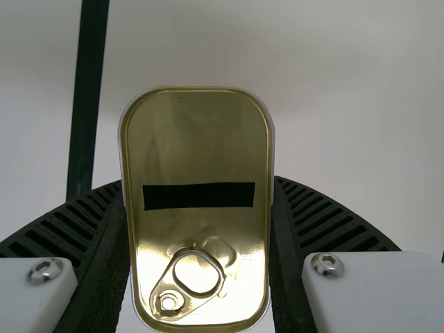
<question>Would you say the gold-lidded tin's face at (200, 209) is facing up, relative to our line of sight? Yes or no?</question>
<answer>no</answer>
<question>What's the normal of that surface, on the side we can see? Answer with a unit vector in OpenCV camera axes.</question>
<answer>(0.04, 0.10, -0.99)</answer>
